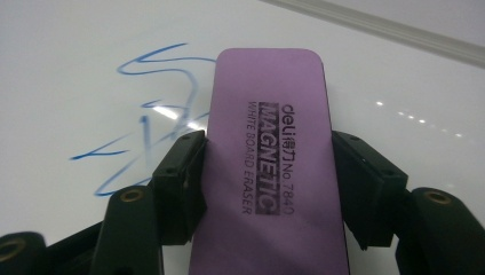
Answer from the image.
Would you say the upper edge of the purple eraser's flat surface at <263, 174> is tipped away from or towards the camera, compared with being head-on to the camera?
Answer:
away
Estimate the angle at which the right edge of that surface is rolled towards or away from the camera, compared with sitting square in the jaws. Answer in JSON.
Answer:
{"direction": "towards", "degrees": 4}
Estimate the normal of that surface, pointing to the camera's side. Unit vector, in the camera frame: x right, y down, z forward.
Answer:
x=-0.06, y=-0.40, z=-0.91
